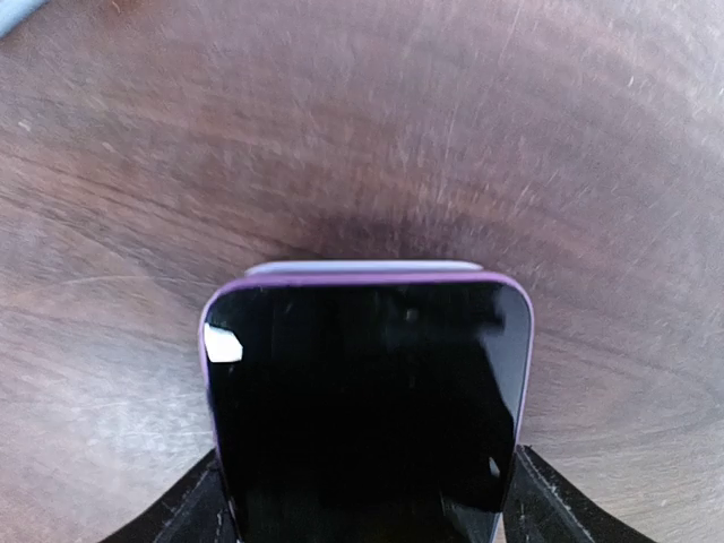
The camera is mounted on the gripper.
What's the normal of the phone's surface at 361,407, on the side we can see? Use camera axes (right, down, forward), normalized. [0.09, 0.05, -0.99]
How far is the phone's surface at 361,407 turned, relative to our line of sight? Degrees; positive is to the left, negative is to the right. -6
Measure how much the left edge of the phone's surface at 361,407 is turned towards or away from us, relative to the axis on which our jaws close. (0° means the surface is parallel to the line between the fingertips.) 7° towards.
